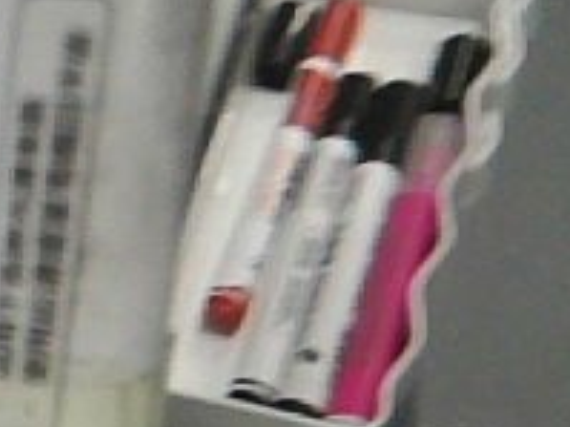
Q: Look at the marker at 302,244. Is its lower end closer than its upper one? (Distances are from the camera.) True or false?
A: True
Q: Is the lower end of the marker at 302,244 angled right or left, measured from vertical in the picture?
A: Left
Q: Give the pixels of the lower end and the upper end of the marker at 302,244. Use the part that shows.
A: 247,401 and 361,75
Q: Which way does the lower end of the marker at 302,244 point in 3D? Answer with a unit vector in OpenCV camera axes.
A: [-0.25, 0.75, -0.61]
